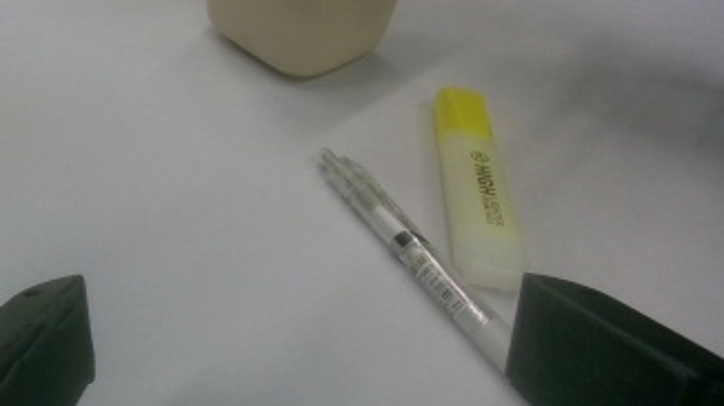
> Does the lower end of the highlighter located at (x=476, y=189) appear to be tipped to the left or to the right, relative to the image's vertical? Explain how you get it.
Ends: lower (x=496, y=292); upper (x=455, y=85)
Result: to the right
